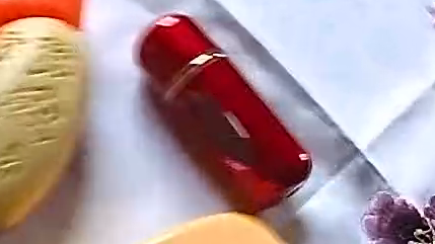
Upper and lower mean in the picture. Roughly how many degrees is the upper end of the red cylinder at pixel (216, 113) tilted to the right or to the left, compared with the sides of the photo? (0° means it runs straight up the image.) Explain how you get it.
Ends: upper (148, 26); lower (282, 202)
Result: 37° to the left
